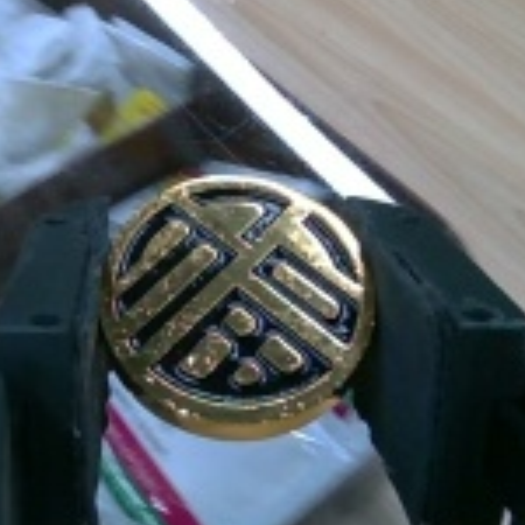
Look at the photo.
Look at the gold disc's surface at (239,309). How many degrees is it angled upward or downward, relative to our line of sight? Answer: 22° up.
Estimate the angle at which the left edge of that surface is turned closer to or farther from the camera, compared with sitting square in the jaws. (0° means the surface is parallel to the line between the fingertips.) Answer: 3° farther.
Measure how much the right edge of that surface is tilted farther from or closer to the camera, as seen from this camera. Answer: 3° farther.
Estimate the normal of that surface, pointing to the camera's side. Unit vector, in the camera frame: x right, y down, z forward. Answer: [0.07, -0.44, -0.90]
